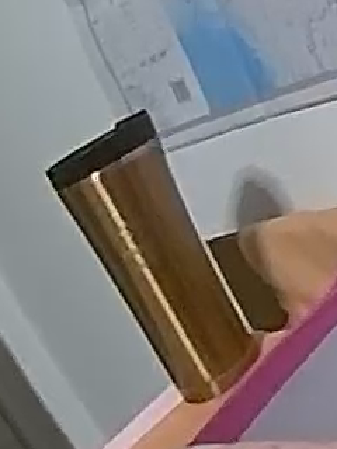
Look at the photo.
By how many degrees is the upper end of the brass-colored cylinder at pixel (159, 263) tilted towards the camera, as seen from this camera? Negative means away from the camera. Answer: 17
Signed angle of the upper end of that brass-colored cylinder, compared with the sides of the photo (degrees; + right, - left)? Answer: -27
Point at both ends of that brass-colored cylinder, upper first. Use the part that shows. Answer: (96, 133) and (227, 389)
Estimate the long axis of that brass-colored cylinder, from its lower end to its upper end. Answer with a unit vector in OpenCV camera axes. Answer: (-0.45, -0.86, -0.25)
